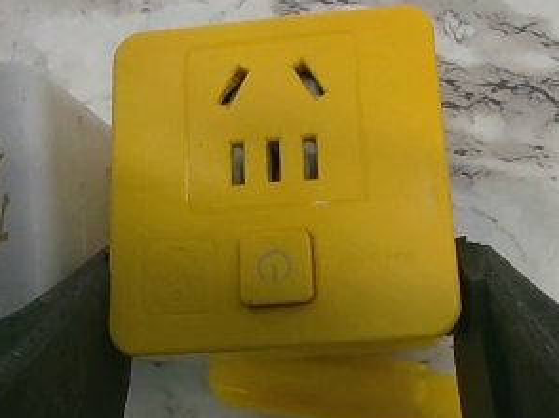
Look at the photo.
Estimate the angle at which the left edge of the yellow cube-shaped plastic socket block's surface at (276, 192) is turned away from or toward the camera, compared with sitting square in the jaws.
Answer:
Away by 5°
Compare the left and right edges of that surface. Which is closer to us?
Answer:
Right
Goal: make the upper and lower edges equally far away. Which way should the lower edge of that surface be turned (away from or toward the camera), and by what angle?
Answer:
Turn it away from the camera by 14°
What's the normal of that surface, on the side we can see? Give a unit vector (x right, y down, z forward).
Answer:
(-0.18, -0.22, -0.96)
